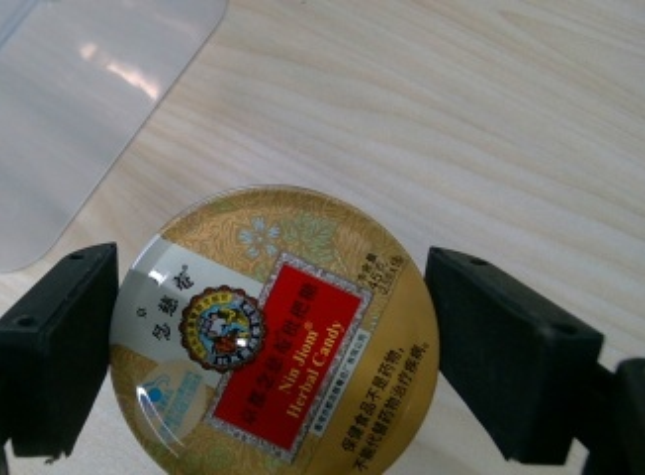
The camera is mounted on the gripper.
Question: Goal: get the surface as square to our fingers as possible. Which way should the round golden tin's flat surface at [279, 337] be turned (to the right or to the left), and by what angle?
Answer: Turn it 3 degrees right

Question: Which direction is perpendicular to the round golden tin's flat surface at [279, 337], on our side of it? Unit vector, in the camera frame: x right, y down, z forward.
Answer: (0.18, -0.03, -0.98)

